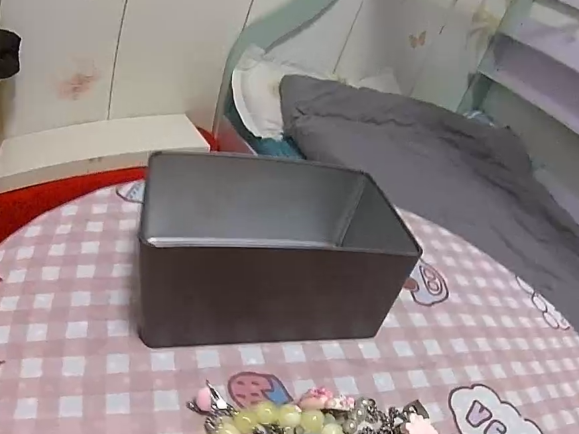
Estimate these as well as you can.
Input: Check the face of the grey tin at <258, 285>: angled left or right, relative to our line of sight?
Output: Right.
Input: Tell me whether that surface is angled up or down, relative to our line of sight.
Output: Down.
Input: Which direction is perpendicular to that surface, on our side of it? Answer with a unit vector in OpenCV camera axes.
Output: [0.22, 0.57, -0.79]
